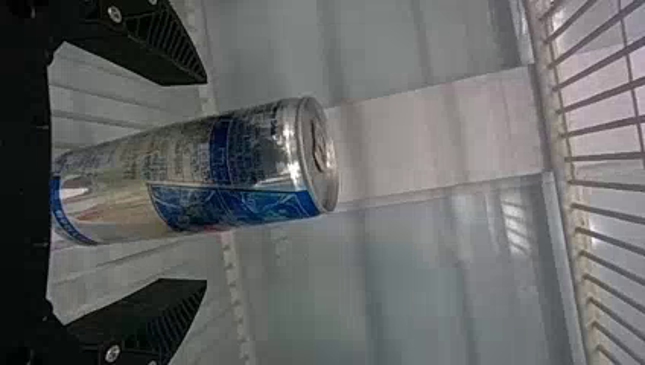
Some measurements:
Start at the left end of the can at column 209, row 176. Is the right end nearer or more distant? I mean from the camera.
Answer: nearer
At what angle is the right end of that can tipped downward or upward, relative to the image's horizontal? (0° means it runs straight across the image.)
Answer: 11° up
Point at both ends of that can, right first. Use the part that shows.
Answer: column 334, row 152 and column 49, row 207
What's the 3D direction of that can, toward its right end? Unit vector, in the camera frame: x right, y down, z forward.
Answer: (0.95, -0.16, -0.25)
